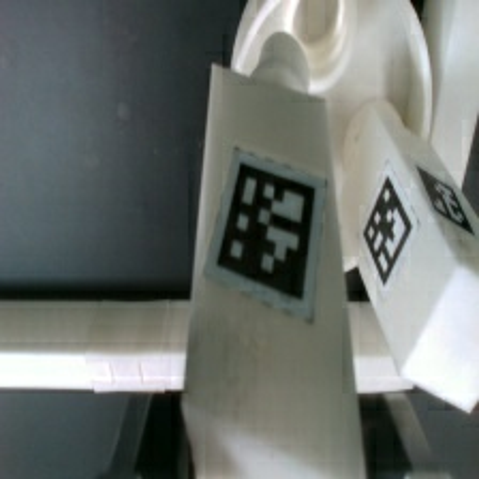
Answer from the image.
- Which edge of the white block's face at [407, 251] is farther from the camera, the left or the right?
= The left edge
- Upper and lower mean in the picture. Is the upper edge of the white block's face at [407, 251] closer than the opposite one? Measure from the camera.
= No
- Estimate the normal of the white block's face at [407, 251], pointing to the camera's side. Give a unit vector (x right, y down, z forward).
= x=-0.93, y=-0.15, z=-0.33
